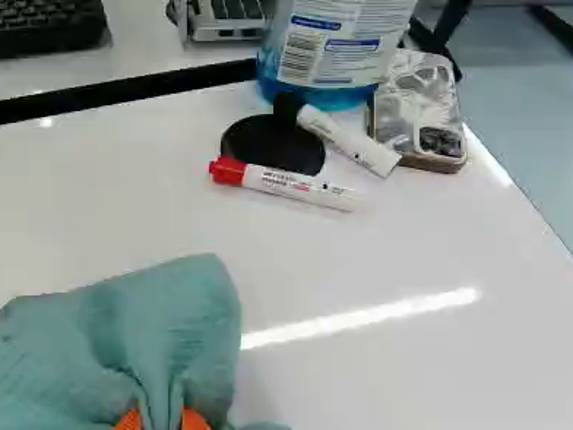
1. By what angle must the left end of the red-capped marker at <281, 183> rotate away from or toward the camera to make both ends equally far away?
turn it away from the camera by 3°
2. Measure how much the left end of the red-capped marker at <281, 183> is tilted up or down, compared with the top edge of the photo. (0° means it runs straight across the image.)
up by 13°
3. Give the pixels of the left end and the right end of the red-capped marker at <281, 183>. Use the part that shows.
<209, 166> and <358, 201>
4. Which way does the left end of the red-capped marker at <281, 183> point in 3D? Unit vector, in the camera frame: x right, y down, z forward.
[-0.95, -0.29, -0.08]
